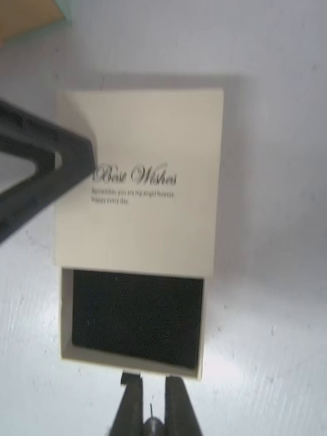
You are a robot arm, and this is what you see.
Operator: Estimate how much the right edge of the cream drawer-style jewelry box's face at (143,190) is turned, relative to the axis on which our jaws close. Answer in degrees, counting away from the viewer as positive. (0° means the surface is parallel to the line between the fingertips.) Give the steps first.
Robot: Normal (right, down, forward): (-0.02, 0.05, -1.00)
Line between the fingertips: (0.99, 0.01, 0.13)
Result: -9
